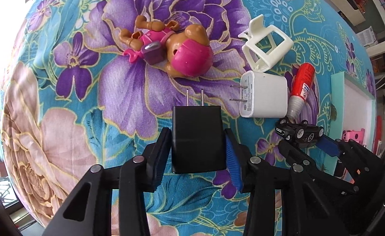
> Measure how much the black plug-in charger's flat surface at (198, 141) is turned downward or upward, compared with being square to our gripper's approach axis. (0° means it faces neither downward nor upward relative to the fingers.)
Up by 31°.
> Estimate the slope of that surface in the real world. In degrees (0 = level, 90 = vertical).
11°.
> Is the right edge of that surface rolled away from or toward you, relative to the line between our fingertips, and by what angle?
Away by 2°.
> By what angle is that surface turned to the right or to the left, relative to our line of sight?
Right by 4°.
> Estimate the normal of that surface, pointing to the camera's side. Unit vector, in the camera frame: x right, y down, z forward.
[0.02, -0.10, -0.99]
